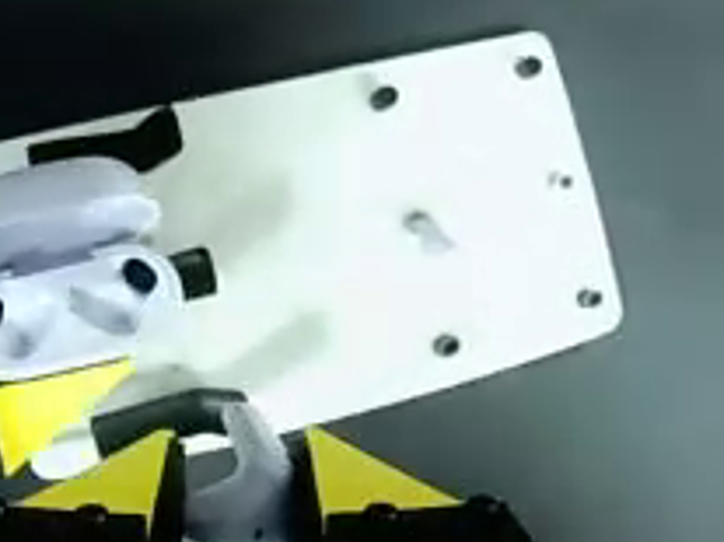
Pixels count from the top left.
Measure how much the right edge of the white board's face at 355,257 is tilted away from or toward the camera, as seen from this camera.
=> 12 deg away
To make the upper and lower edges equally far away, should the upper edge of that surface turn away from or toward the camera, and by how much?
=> turn it 2 deg toward the camera
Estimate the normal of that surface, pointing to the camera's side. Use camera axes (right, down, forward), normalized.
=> [0.22, -0.02, -0.98]
